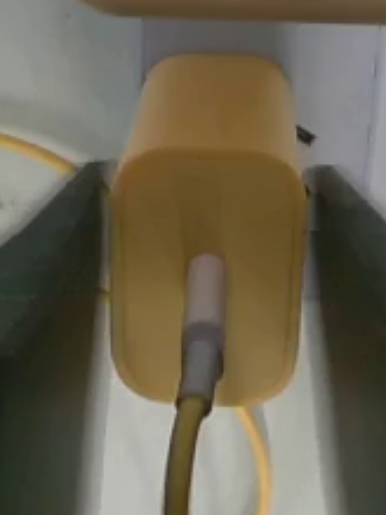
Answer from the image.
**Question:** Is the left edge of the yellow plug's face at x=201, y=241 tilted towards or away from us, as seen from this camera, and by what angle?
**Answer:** Away from us by 6 deg.

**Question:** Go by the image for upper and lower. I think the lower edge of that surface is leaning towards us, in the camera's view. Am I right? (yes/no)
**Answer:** No.

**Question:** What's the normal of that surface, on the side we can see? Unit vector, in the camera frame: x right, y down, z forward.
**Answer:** [-0.10, 0.42, -0.90]

